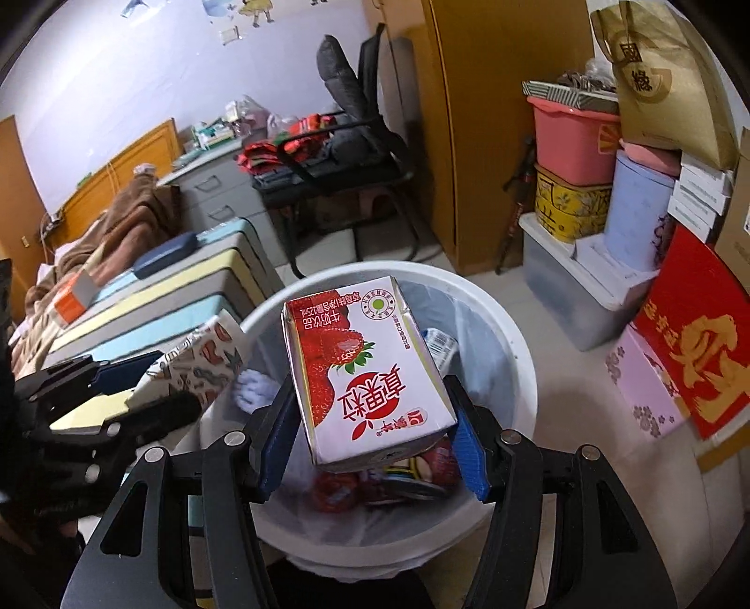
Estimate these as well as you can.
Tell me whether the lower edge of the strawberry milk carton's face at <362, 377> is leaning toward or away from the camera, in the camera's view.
toward

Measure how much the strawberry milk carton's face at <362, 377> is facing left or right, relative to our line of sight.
4° left

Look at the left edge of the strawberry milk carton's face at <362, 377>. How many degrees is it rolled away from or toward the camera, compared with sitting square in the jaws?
3° away

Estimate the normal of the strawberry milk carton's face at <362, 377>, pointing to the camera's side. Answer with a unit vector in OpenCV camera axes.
[-0.03, -0.61, -0.79]

